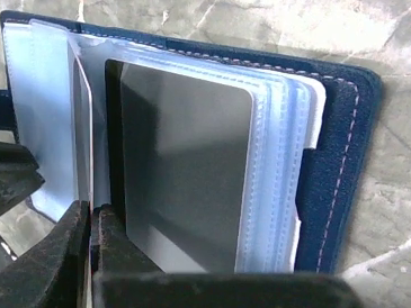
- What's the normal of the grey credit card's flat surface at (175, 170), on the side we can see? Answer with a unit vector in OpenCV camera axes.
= x=-0.65, y=0.32, z=-0.69
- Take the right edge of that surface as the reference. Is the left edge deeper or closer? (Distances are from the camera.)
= deeper
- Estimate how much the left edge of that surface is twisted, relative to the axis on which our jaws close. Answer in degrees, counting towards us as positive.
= -51
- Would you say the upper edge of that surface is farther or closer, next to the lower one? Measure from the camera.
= closer
